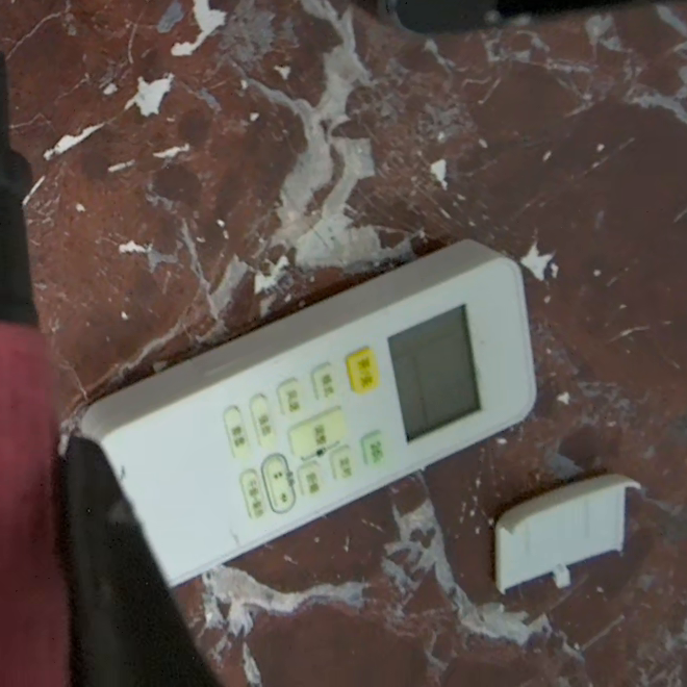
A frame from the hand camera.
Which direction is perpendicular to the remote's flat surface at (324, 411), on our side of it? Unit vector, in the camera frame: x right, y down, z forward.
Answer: [0.56, 0.48, -0.68]
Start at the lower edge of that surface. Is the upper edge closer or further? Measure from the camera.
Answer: closer
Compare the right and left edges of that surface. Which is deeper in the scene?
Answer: right
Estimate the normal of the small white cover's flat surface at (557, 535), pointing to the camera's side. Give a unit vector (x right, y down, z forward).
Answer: [0.53, 0.57, -0.63]
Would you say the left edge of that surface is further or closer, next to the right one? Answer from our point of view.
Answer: closer
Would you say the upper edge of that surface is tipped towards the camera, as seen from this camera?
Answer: yes
